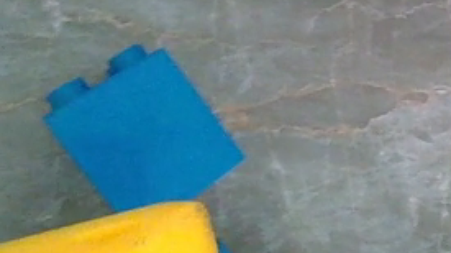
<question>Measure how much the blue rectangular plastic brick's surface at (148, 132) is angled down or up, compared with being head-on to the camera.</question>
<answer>Up by 2 degrees.</answer>
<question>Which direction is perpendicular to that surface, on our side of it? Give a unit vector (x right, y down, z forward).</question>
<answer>x=0.14, y=-0.05, z=-0.99</answer>
